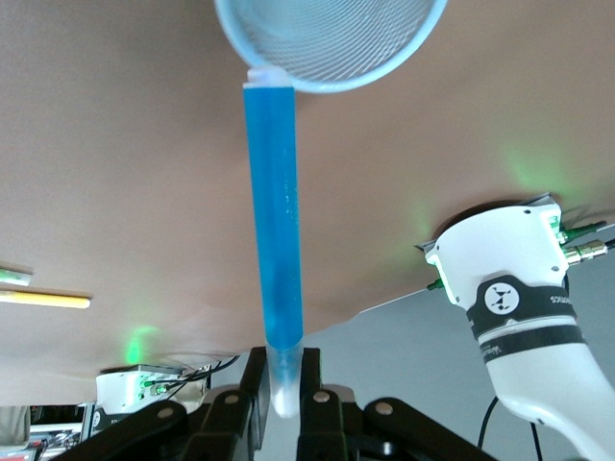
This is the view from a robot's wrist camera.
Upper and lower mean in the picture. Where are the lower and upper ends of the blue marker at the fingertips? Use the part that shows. column 289, row 417 and column 265, row 66
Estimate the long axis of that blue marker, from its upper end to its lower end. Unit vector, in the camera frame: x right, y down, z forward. (0.02, 0.90, 0.44)
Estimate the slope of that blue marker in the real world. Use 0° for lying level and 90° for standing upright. 34 deg.
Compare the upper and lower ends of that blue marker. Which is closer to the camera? Upper.
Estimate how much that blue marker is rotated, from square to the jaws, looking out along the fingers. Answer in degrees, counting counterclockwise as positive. 1
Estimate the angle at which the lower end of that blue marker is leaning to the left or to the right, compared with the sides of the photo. 4 deg right.
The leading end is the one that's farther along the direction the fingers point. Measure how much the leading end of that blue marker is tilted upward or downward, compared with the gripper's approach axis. 70 deg down.
